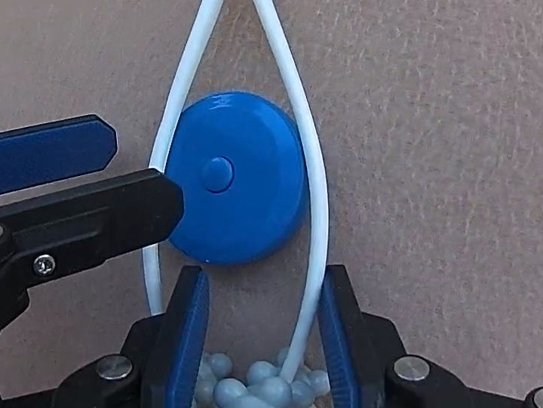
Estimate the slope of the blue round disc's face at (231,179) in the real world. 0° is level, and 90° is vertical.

7 degrees.

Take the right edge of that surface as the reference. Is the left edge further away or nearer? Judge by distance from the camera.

Further away.

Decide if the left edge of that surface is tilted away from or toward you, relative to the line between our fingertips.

Away.

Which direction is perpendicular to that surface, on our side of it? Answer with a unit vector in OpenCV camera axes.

[-0.30, 0.03, -0.95]

